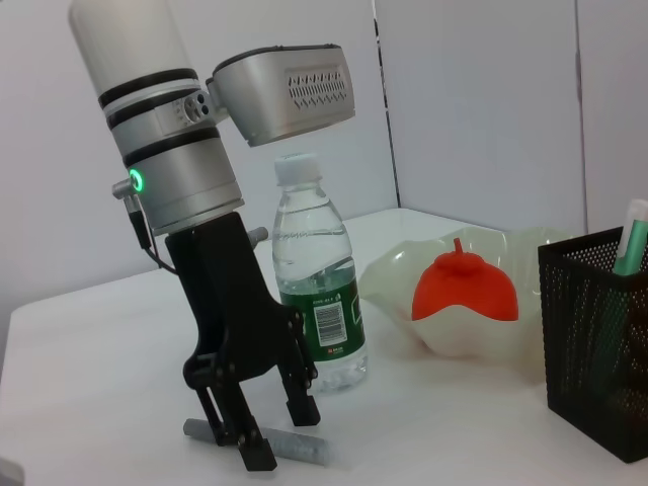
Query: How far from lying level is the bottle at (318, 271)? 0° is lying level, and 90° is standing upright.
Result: 81 degrees
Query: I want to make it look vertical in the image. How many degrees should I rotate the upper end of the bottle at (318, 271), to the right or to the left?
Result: turn it 13 degrees to the right
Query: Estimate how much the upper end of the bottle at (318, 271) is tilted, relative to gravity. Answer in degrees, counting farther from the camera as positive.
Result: 8
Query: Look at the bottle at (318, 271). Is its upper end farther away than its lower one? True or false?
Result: false
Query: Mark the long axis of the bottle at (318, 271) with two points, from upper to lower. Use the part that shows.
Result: (290, 155) and (346, 388)
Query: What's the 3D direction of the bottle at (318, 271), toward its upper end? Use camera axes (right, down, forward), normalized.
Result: x=-0.23, y=-0.97, z=-0.12
